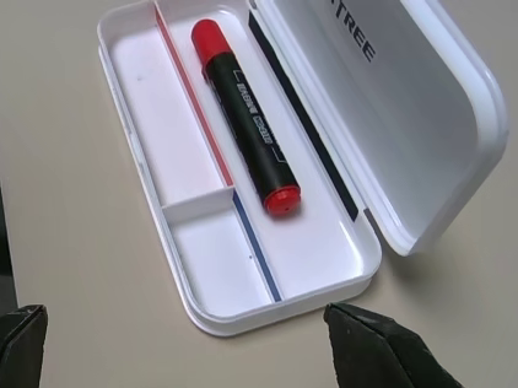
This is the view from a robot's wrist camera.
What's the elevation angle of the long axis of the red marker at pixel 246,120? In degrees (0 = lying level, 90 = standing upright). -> 0°
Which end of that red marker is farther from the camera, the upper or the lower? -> the upper end
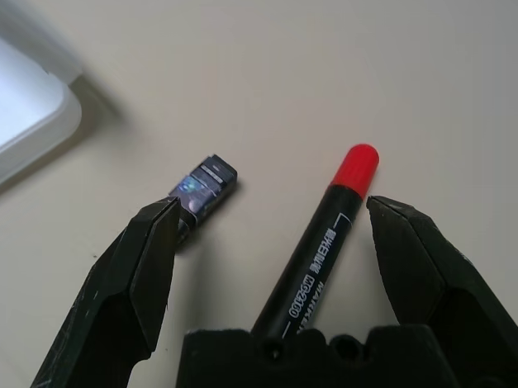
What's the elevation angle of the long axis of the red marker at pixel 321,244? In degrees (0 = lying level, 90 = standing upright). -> 3°
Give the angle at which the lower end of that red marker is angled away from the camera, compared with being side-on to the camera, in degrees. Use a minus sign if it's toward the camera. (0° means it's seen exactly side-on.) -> -23
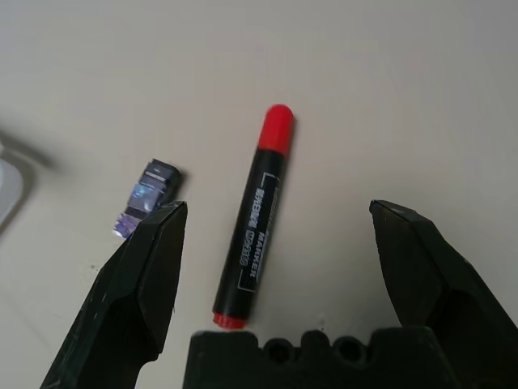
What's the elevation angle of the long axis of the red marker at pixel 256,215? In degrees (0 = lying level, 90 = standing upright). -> 1°
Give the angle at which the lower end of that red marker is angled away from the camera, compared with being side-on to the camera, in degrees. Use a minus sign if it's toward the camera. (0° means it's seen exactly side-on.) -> -14
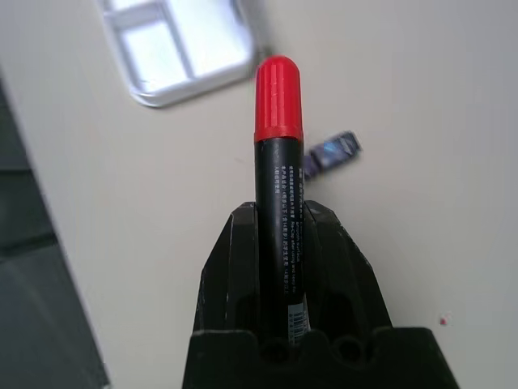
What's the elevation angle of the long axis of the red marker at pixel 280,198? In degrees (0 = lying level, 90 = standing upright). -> 1°
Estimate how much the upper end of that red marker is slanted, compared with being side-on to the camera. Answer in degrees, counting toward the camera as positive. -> -6
